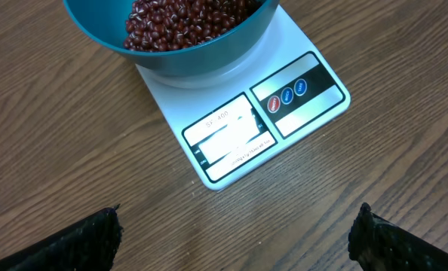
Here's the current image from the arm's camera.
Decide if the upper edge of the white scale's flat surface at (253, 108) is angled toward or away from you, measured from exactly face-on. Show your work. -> Normal (right, down, forward): [-0.13, -0.17, -0.98]
Result: away
